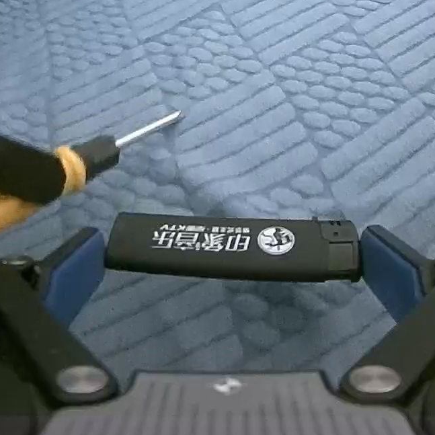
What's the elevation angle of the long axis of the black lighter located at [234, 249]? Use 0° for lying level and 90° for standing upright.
6°

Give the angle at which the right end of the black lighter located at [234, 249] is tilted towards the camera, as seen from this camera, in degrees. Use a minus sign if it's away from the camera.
2

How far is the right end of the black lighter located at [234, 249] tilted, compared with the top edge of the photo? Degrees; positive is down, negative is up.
3

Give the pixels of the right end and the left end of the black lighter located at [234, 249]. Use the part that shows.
[362, 254] and [105, 239]

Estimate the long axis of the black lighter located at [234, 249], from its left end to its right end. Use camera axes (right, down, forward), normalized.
x=1.00, y=0.06, z=-0.07

